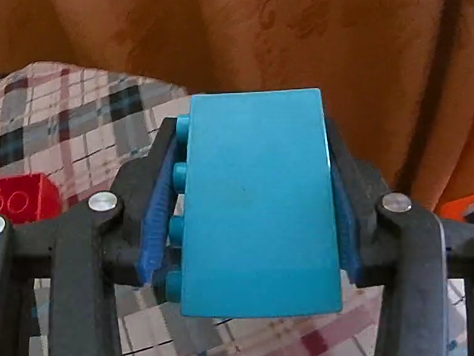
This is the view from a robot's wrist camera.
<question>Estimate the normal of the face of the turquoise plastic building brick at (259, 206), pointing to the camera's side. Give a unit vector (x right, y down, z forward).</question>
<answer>x=-0.07, y=-0.34, z=-0.94</answer>
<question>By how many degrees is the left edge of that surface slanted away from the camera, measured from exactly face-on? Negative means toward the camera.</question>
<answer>1</answer>
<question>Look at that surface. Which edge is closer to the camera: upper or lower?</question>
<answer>The lower edge</answer>
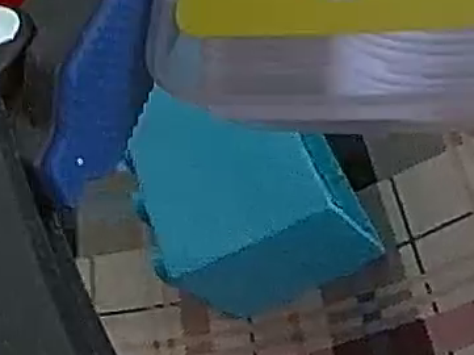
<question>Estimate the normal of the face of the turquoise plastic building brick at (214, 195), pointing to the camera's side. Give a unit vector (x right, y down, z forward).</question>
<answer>x=-0.45, y=-0.41, z=-0.79</answer>
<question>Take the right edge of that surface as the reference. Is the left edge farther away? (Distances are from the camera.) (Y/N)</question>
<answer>Y</answer>
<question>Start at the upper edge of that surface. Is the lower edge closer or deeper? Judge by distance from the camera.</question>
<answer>Closer</answer>
